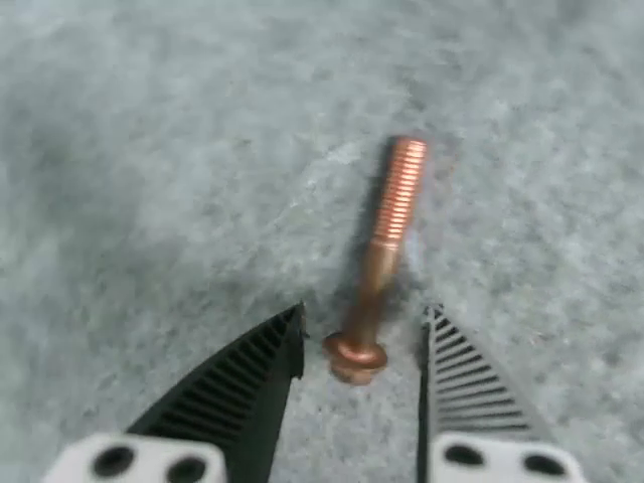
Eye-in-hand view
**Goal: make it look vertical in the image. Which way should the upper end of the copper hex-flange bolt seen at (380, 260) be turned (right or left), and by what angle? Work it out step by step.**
Ends: upper (415, 138); lower (346, 382)
Result: turn it 16 degrees left

